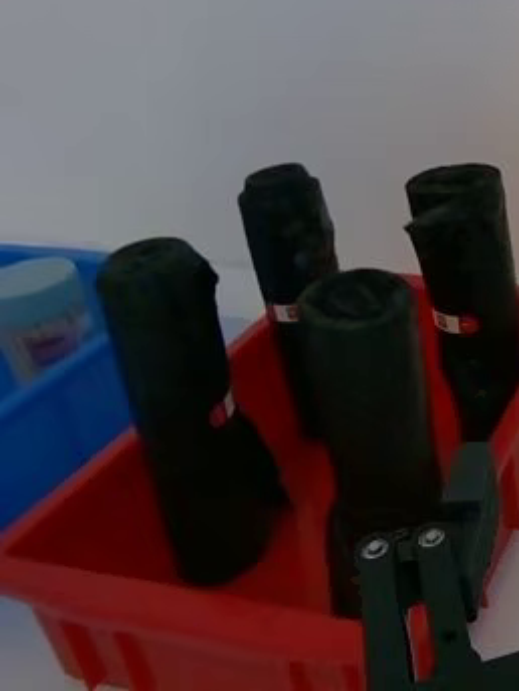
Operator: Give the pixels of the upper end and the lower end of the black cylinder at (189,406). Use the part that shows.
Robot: (140,241) and (240,574)
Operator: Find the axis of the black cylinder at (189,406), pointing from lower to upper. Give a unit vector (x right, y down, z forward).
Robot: x=-0.20, y=-0.82, z=-0.54
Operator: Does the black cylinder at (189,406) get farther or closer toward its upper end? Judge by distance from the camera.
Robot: closer
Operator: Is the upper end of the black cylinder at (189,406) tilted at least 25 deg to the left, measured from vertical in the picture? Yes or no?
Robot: no
